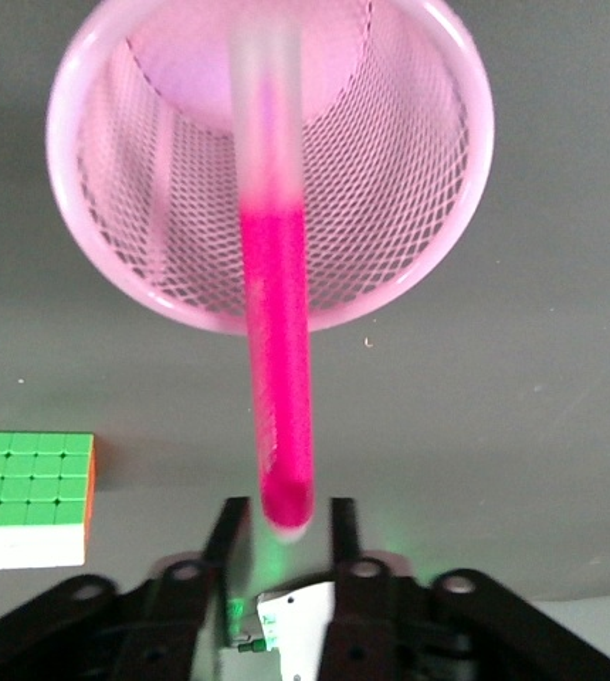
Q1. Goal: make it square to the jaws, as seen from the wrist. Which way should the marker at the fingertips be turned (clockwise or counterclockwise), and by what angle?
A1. 0 degrees.

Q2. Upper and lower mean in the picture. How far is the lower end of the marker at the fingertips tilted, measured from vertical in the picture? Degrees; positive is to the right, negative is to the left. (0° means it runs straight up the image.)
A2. 3

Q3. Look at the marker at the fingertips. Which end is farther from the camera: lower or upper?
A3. The lower end.

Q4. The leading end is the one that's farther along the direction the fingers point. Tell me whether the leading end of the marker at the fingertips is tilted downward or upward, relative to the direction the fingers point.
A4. Downward.

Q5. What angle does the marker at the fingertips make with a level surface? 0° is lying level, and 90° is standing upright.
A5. 24 degrees.

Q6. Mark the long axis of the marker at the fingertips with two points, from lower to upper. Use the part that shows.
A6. <291, 540> and <263, 16>

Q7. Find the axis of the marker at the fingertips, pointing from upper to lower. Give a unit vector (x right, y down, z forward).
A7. (0.03, 0.90, 0.43)

